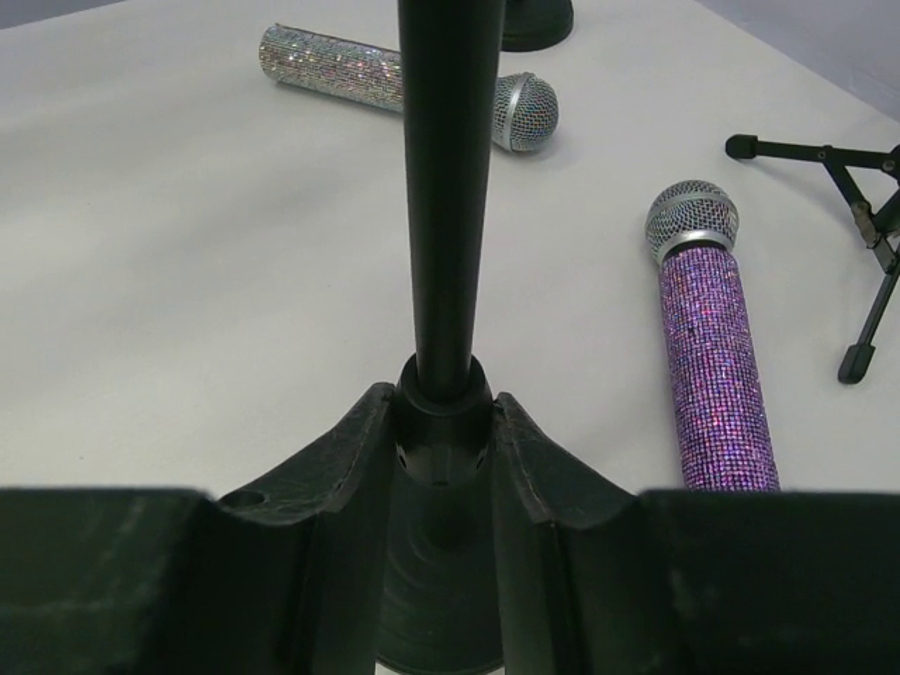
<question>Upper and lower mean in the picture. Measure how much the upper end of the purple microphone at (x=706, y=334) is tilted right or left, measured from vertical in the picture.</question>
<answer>9° left</answer>
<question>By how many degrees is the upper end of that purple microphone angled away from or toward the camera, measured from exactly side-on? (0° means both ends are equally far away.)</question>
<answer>31° away</answer>
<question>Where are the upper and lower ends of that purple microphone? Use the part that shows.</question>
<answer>(x=680, y=182) and (x=731, y=491)</answer>
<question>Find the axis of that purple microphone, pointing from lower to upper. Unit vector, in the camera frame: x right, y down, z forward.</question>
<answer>(0.09, -0.87, 0.49)</answer>
